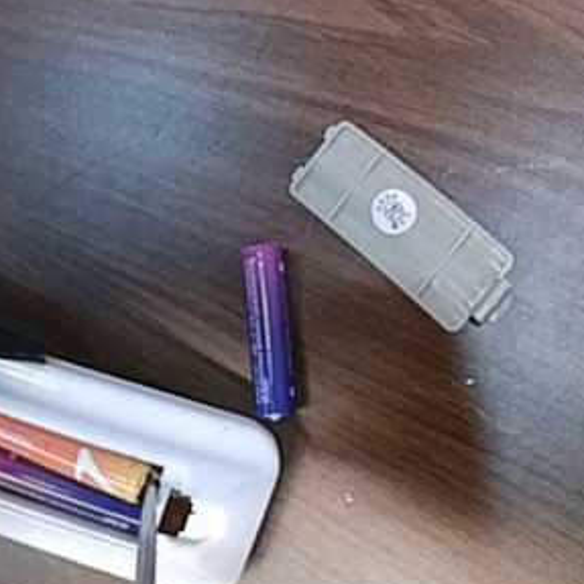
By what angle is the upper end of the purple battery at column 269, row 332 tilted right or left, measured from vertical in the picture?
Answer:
Left by 5°
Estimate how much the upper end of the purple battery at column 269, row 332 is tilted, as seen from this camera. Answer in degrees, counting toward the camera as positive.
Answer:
-2
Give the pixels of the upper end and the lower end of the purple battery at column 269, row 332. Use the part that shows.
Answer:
column 260, row 244 and column 277, row 420
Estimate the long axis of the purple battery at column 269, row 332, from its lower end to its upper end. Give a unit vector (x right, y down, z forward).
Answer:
x=-0.11, y=-0.99, z=0.08
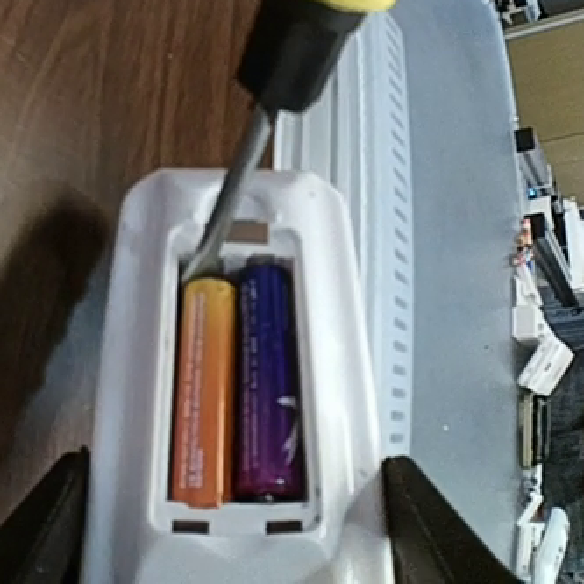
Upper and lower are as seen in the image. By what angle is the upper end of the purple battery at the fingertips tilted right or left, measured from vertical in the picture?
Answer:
Left by 2°
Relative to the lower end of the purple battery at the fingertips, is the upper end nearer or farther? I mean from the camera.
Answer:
Farther
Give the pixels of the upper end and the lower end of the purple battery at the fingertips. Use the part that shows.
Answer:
column 263, row 263 and column 270, row 500
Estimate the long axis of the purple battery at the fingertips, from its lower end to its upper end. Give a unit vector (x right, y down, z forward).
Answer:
x=-0.06, y=-0.85, z=0.52
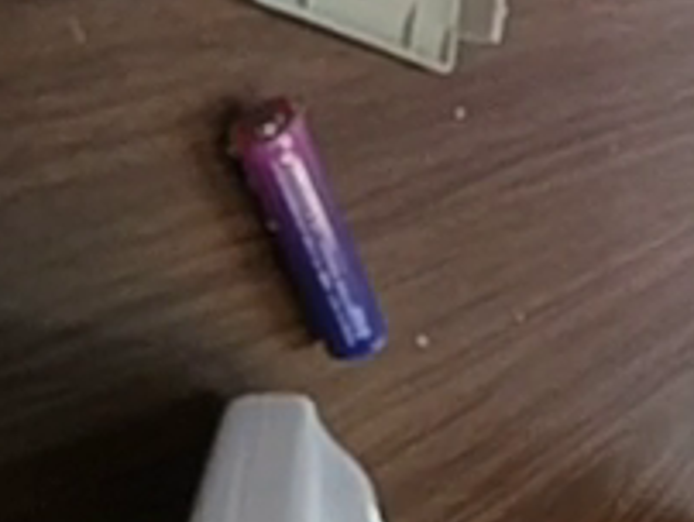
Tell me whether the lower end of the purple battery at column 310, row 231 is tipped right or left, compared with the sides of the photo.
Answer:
Right
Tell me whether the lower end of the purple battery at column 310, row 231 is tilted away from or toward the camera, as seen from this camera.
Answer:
Away from the camera
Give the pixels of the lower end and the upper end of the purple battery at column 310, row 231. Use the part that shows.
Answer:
column 364, row 356 and column 255, row 105
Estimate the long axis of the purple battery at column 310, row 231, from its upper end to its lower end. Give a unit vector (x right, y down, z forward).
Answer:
x=0.31, y=0.74, z=0.60
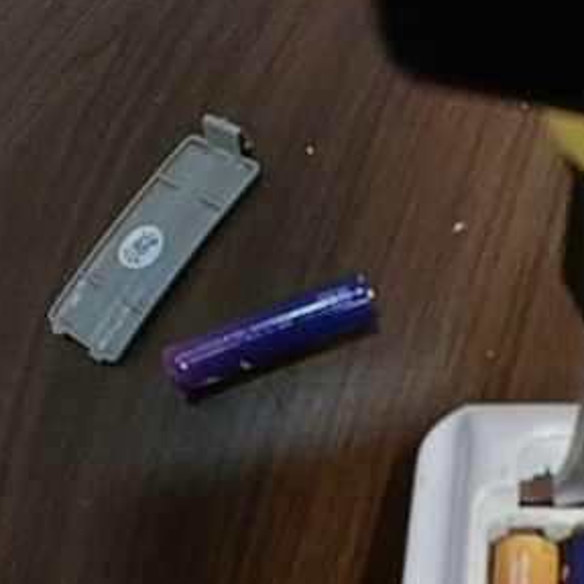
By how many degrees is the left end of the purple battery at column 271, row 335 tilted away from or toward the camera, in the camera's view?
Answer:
Away from the camera by 5°
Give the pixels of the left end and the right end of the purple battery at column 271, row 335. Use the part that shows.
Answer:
column 169, row 379 and column 375, row 295
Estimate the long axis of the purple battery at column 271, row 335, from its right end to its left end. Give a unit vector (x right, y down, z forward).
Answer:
x=-0.94, y=0.35, z=0.04
